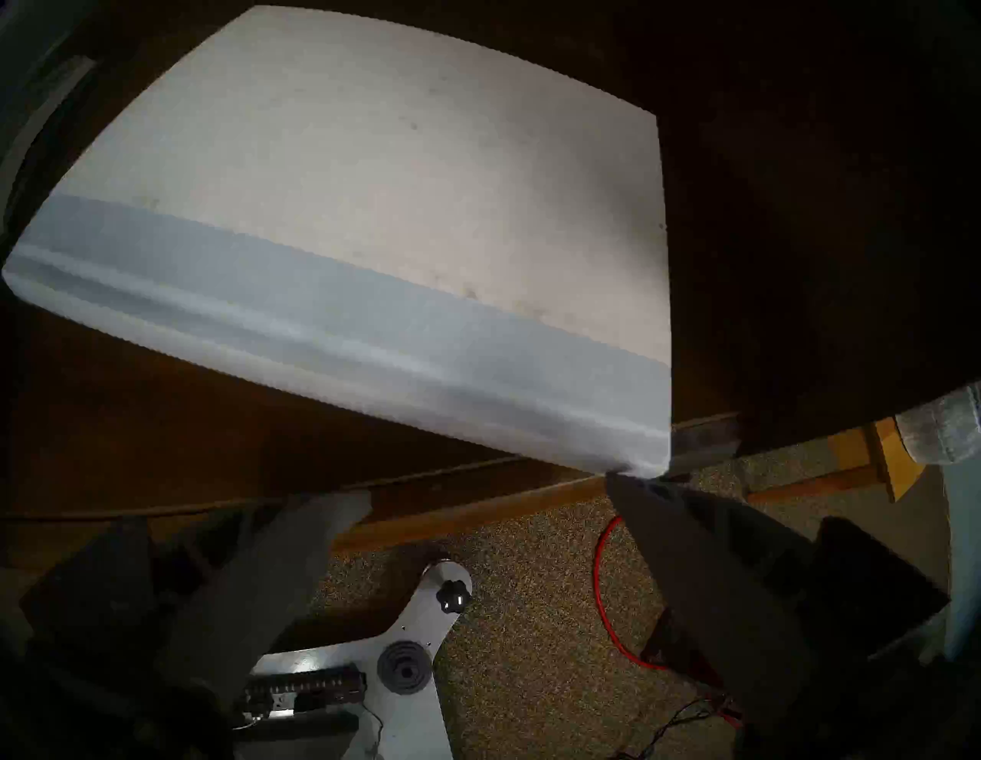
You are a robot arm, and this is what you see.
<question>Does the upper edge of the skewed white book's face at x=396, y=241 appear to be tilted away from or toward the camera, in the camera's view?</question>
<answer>Away</answer>
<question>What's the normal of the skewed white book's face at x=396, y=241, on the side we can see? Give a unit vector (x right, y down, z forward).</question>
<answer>(0.23, -0.33, -0.92)</answer>
